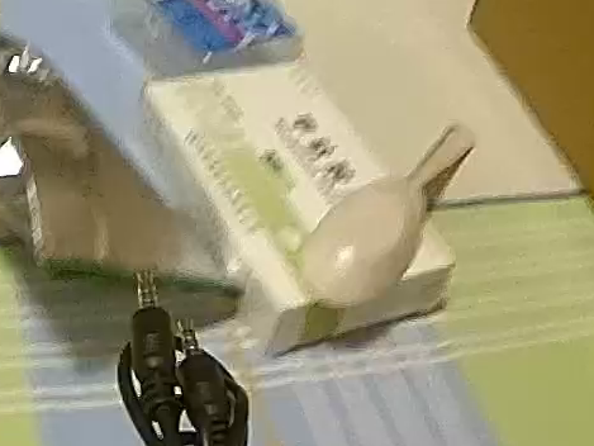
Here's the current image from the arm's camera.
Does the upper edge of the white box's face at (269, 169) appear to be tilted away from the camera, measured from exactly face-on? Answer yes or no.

yes

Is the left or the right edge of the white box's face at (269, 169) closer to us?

the left edge

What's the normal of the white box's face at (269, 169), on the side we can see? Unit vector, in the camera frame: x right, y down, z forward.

(0.21, -0.70, -0.68)

